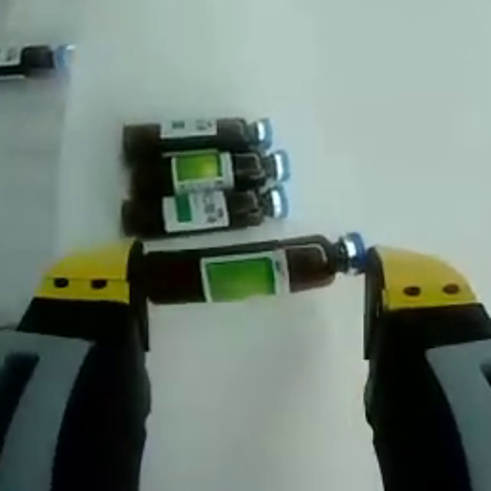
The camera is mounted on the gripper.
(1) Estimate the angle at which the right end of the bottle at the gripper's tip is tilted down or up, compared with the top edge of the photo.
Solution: up by 8 degrees
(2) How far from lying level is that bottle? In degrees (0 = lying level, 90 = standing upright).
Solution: 1 degree
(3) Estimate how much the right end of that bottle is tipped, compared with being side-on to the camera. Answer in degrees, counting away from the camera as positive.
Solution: 7
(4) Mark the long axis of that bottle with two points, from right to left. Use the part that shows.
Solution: <365, 251> and <140, 281>
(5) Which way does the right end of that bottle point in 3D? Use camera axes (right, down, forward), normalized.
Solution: x=0.99, y=-0.13, z=0.10
